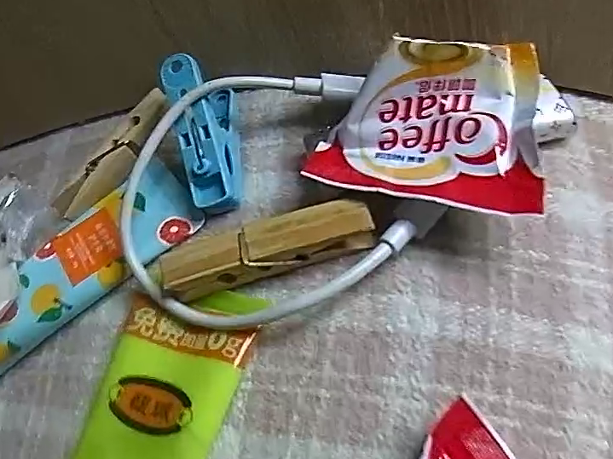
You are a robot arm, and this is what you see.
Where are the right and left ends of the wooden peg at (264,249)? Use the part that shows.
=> (375,219) and (154,284)
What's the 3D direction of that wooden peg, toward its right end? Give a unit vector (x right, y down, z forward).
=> x=0.95, y=-0.29, z=-0.10
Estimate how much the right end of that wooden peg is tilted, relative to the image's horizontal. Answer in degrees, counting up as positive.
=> 16
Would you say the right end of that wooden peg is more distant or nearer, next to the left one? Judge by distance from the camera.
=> nearer
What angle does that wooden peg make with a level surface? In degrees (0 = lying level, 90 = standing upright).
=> 1°
